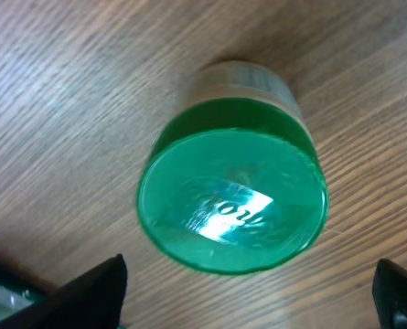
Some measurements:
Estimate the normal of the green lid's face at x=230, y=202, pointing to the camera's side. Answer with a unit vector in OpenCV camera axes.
(-0.11, 0.46, -0.88)

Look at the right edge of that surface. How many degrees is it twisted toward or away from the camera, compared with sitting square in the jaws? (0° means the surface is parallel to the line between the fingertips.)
Away from the camera by 2°

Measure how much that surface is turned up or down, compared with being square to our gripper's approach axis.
Down by 3°

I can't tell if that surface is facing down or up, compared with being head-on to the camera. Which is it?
Down

